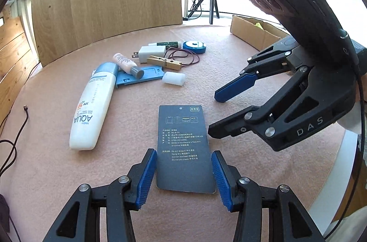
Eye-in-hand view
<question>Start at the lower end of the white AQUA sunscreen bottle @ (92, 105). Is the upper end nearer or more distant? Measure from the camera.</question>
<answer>More distant.</answer>
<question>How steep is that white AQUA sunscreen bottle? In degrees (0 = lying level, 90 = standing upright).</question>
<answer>3 deg.</answer>
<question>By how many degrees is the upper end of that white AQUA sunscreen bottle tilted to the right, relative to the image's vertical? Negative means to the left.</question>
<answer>19</answer>
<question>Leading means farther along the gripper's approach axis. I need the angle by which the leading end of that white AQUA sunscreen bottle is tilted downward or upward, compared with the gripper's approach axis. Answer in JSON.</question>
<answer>{"direction": "up", "degrees": 39}</answer>
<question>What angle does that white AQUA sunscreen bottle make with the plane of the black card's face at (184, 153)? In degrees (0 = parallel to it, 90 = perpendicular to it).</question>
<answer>1 deg.</answer>
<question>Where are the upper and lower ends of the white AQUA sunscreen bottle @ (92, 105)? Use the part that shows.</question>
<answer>(111, 61) and (80, 152)</answer>
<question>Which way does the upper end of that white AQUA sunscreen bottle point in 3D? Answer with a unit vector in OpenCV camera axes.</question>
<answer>x=-0.11, y=-0.83, z=0.55</answer>
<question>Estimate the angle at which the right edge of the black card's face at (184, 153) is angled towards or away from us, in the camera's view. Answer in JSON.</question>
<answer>{"direction": "away", "degrees": 2}</answer>
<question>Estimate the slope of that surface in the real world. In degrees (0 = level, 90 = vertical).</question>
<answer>2 deg.</answer>
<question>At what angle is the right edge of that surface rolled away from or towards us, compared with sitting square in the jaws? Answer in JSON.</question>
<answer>{"direction": "away", "degrees": 1}</answer>
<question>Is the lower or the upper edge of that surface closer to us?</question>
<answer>Lower.</answer>
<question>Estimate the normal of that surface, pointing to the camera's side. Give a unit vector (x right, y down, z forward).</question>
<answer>x=0.03, y=-0.58, z=-0.82</answer>
